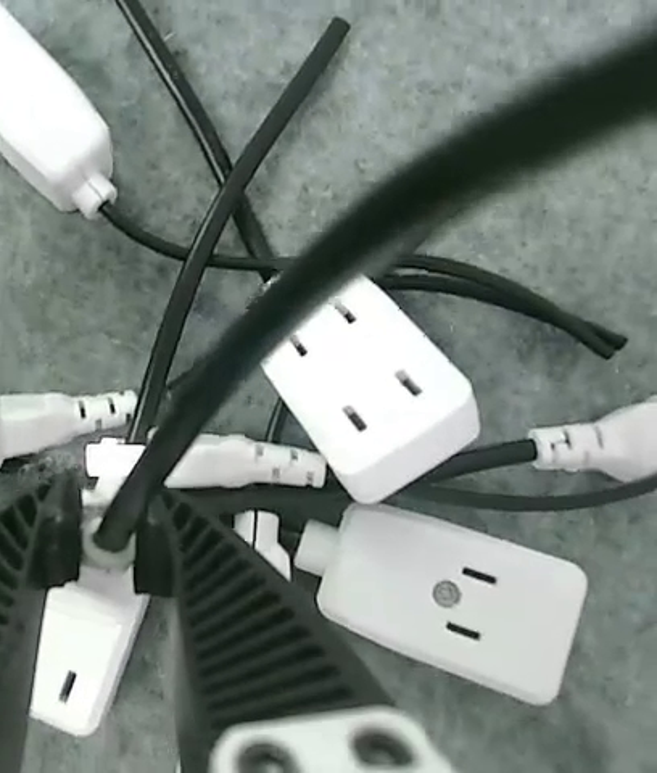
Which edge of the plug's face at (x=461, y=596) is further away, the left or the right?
Right.
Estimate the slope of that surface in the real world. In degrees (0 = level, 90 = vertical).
8°.
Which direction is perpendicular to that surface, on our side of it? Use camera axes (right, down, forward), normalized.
[0.14, -0.11, -0.98]
